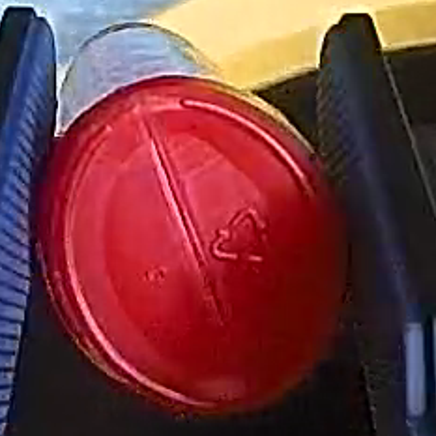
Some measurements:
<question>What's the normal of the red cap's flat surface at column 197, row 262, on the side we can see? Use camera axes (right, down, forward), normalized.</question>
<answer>[0.20, 0.15, -0.97]</answer>
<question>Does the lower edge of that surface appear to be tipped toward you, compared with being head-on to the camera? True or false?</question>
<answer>false</answer>
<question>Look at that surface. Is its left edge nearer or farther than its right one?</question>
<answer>nearer</answer>
